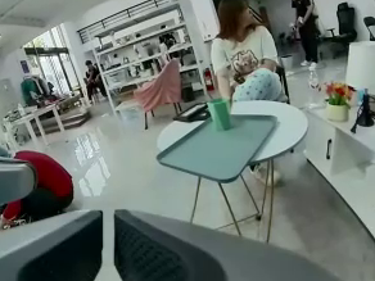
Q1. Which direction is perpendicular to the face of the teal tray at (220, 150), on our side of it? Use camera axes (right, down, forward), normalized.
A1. (-0.20, -0.90, -0.39)

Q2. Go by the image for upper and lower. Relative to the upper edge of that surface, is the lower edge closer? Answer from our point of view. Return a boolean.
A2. True

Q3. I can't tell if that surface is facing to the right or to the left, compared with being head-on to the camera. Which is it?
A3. Left

